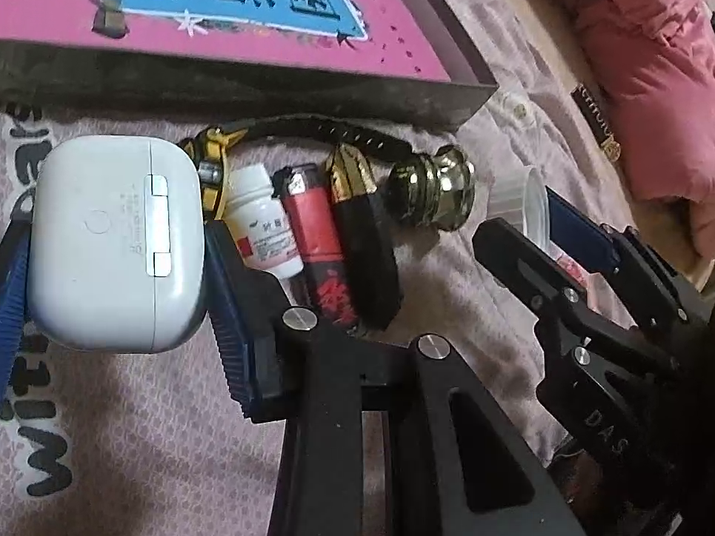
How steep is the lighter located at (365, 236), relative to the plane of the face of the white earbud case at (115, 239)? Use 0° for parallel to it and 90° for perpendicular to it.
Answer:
10 degrees.
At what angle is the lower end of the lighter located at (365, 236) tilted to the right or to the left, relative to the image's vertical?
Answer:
11 degrees right.
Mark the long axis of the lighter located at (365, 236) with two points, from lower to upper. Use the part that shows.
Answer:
(381, 328) and (344, 144)
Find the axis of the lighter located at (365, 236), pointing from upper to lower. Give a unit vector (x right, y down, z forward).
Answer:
(0.21, 0.98, 0.03)
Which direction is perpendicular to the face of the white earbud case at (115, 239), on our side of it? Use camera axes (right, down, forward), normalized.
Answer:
(0.45, -0.24, -0.86)
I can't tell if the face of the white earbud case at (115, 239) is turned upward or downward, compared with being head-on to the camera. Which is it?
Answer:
Up.
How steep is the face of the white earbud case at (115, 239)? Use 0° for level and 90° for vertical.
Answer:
11 degrees.
